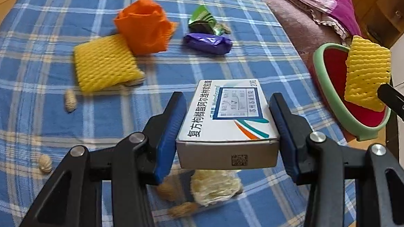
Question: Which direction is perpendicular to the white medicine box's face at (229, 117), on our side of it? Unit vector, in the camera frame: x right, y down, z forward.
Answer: [-0.07, -0.82, -0.56]

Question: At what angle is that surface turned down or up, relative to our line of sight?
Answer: Up by 54 degrees

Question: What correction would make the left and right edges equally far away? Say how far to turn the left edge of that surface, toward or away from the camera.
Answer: Turn it toward the camera by 1 degree

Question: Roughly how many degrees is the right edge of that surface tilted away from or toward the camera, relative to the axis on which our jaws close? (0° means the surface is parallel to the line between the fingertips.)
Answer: Toward the camera by 1 degree

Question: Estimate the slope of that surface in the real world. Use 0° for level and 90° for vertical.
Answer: 35 degrees

